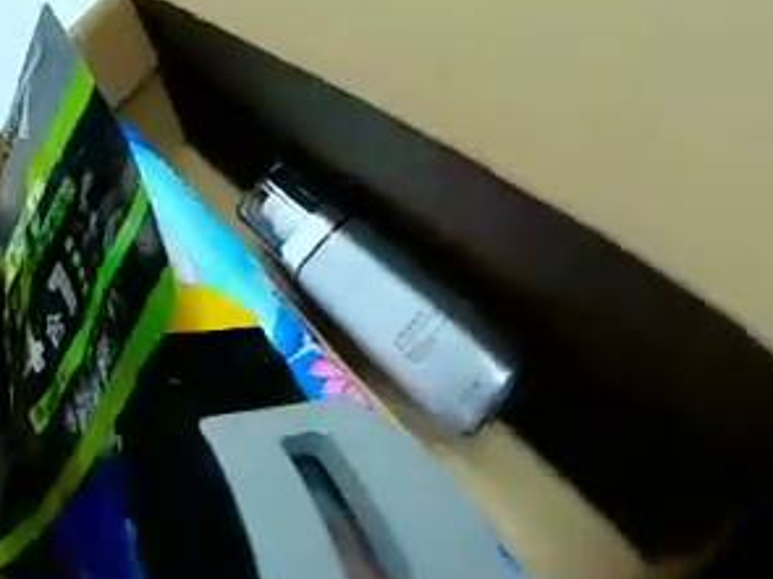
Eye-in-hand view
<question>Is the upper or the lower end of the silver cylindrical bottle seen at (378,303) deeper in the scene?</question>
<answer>upper</answer>
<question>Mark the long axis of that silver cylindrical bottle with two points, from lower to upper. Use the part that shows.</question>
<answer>(488,421) and (260,183)</answer>
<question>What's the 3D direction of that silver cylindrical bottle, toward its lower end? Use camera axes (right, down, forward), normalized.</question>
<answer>x=0.66, y=0.64, z=-0.39</answer>
